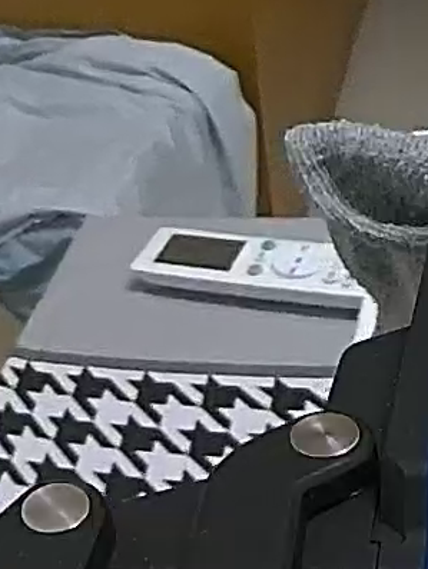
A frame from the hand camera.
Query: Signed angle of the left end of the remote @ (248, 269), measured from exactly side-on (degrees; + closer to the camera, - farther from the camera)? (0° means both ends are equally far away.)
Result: -23
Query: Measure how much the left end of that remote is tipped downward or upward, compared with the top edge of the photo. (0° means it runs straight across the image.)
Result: 8 deg upward.
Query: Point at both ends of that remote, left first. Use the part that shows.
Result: (131, 251) and (366, 284)
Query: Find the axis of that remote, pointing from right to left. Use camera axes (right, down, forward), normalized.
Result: (-0.90, -0.12, 0.42)
